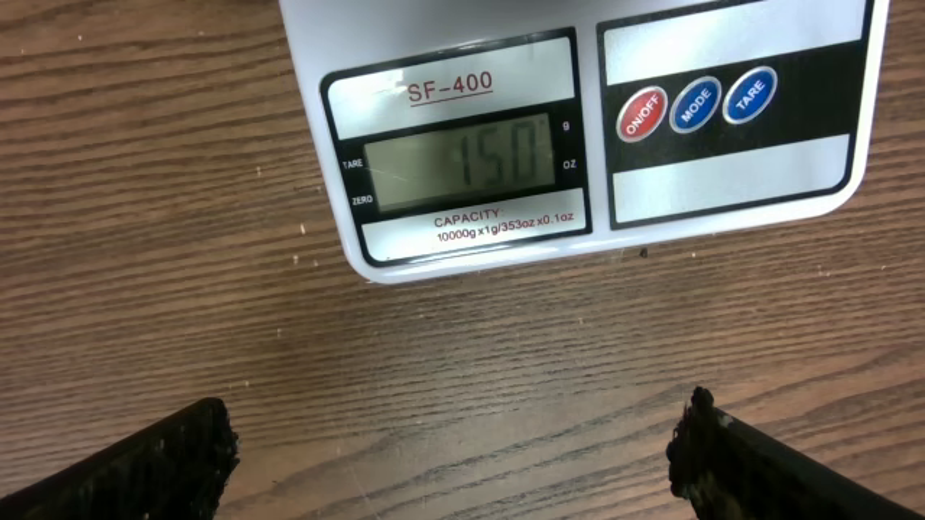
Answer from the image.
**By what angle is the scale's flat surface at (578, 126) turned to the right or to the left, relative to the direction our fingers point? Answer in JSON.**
{"direction": "left", "degrees": 1}

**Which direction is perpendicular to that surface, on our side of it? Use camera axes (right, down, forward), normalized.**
(-0.02, 0.35, -0.94)

